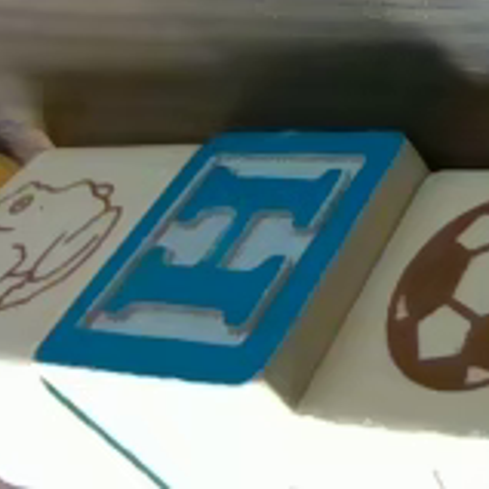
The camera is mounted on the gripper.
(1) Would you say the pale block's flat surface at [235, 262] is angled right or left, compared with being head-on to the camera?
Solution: Left.
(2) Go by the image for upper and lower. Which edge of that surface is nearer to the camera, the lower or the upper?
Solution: Lower.
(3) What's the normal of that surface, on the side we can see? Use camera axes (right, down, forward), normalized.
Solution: (-0.58, -0.56, -0.60)
